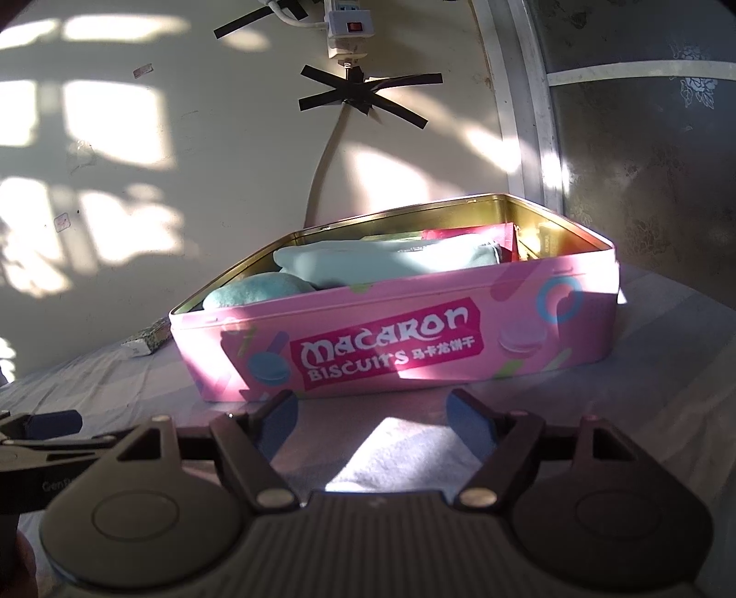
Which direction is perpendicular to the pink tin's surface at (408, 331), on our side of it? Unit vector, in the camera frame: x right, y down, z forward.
x=-0.12, y=0.39, z=-0.91
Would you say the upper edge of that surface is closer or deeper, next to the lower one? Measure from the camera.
closer
